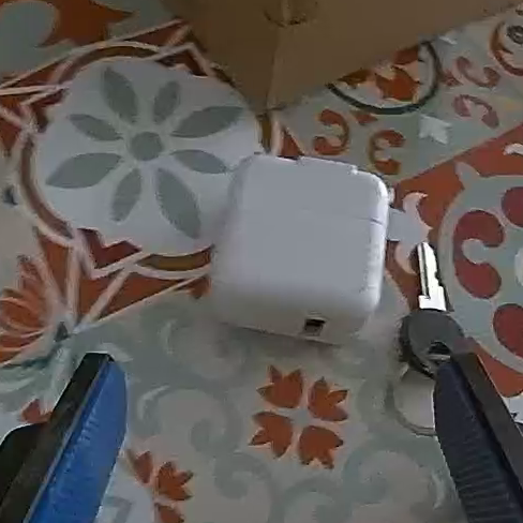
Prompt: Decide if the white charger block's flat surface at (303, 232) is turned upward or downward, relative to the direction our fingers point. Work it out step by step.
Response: Normal (right, down, forward): x=0.03, y=-0.41, z=-0.91
Fingers: x=0.02, y=-0.35, z=0.94
Result: up

